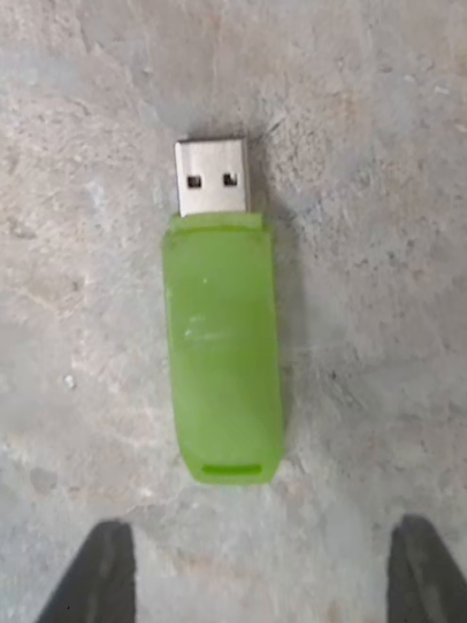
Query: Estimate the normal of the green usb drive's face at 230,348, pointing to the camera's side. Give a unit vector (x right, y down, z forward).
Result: (-0.10, 0.30, -0.95)
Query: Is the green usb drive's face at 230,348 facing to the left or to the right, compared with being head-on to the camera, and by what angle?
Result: 6 deg to the left
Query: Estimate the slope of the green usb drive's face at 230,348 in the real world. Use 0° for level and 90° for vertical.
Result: 3 deg
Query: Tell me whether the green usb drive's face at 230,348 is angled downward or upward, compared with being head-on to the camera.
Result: downward
